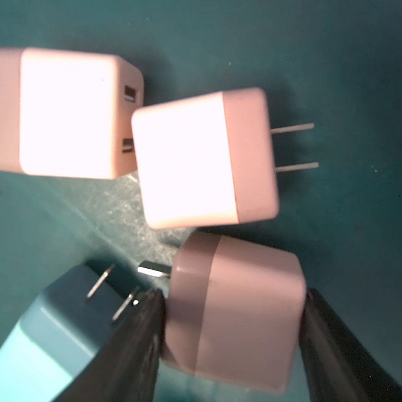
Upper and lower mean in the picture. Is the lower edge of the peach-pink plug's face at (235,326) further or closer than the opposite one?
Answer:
further
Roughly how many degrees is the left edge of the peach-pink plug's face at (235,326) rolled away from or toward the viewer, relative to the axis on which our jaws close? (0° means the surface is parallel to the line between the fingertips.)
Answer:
away from the viewer by 3°
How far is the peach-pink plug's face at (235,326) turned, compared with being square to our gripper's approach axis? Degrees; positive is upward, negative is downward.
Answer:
25
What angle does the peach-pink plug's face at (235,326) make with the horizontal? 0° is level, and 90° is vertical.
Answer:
2°
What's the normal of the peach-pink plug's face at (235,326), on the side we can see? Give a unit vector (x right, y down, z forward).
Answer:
(-0.14, 0.14, -0.98)
